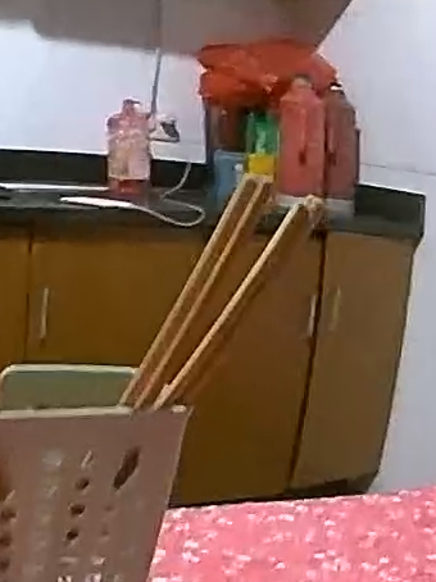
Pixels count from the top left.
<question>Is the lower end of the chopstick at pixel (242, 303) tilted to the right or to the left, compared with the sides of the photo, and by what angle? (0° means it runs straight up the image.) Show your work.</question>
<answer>Ends: lower (167, 409); upper (312, 194)
Result: 34 degrees to the left.</answer>
